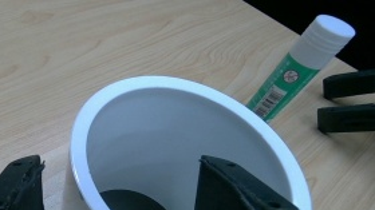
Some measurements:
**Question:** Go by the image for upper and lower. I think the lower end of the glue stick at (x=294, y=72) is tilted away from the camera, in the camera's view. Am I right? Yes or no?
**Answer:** Yes

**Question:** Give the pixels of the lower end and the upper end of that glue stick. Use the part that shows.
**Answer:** (x=257, y=114) and (x=341, y=20)

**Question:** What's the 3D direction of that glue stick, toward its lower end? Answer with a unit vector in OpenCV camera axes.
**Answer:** x=-0.40, y=0.71, z=0.58

